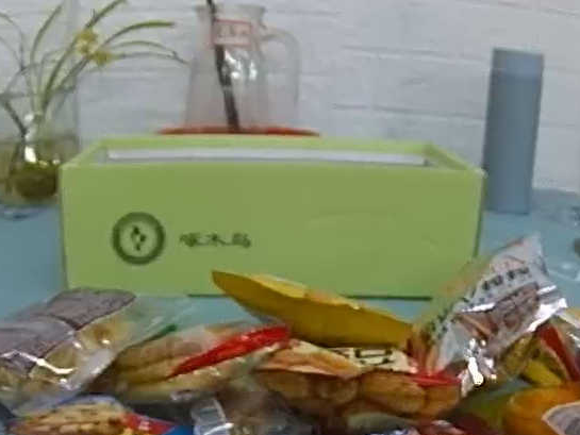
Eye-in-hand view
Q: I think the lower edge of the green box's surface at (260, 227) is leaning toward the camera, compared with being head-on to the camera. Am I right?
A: No.
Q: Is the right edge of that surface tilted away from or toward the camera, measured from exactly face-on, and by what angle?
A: 1° away.
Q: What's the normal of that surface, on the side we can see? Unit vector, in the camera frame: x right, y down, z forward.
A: (0.06, 0.22, -0.97)
